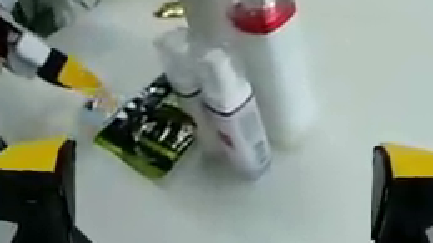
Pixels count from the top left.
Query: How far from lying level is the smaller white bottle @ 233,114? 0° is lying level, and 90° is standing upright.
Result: 82 degrees
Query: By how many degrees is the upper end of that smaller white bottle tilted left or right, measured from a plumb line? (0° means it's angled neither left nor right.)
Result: 3 degrees left
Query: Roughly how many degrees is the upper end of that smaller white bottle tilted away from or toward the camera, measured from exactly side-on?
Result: 38 degrees toward the camera
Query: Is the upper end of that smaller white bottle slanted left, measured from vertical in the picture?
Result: yes
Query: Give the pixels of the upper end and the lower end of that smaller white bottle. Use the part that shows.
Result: 208,51 and 259,176
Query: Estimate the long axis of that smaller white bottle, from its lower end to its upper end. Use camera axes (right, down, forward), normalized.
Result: (-0.32, -0.74, -0.59)
